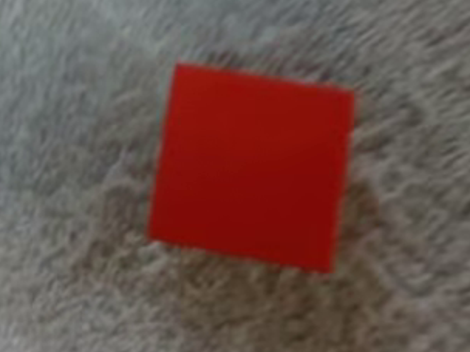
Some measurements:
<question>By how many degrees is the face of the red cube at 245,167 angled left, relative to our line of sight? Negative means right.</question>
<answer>1</answer>
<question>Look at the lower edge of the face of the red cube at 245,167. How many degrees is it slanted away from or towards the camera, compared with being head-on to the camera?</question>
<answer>towards by 3 degrees</answer>
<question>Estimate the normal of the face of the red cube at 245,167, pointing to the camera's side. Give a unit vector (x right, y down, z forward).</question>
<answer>(-0.03, -0.05, -1.00)</answer>
